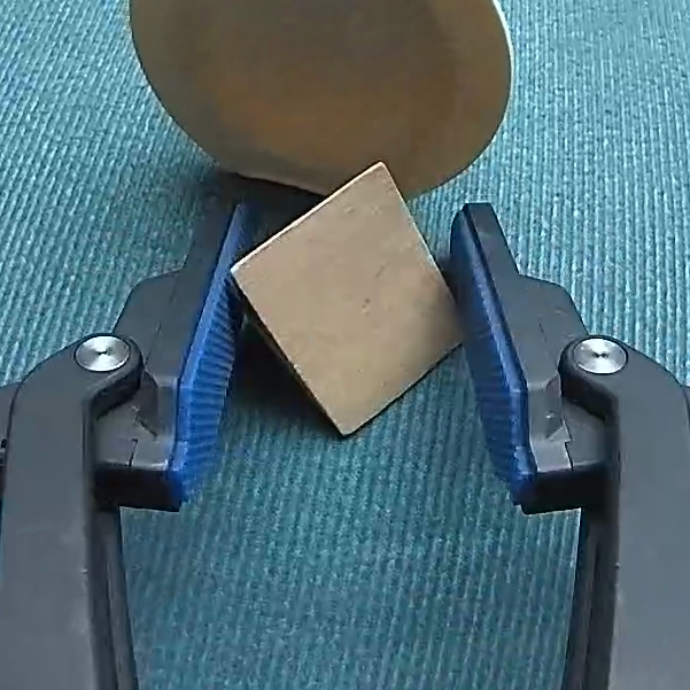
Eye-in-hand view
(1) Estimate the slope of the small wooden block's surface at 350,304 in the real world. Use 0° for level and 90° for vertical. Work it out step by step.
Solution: Normal (right, down, forward): (0.42, 0.34, -0.84)
Up: (0.03, -0.20, -0.98)
Result: 40°
